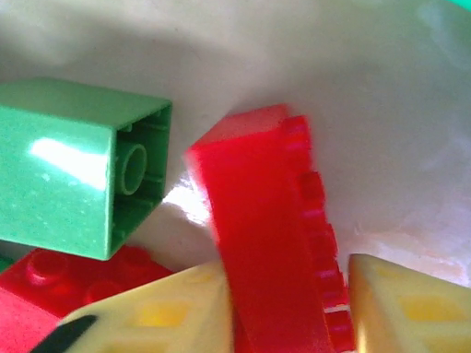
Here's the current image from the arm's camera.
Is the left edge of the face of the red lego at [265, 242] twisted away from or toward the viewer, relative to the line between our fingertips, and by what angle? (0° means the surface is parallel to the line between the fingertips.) 1 degree away
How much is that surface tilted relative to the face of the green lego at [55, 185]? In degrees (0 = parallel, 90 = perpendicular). 2 degrees
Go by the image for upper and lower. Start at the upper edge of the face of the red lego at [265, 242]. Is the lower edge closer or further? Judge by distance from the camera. further
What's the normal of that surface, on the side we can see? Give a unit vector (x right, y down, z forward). x=-0.16, y=0.37, z=-0.92
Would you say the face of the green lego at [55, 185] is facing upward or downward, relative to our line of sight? down
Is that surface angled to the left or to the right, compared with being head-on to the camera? left
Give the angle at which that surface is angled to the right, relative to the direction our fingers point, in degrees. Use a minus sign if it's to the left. -3
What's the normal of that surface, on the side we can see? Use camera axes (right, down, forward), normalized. x=-0.20, y=0.36, z=-0.91
